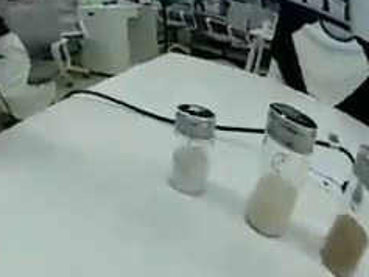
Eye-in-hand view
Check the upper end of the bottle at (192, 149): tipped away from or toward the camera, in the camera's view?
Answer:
Toward
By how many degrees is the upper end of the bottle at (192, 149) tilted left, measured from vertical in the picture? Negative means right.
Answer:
-6
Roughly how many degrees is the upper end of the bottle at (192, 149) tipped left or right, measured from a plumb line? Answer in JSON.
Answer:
{"direction": "left", "degrees": 3}
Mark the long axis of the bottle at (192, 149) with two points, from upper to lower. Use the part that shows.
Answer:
(196, 105) and (187, 194)
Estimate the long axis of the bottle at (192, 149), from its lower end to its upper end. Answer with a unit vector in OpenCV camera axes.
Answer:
(0.11, -0.93, -0.35)
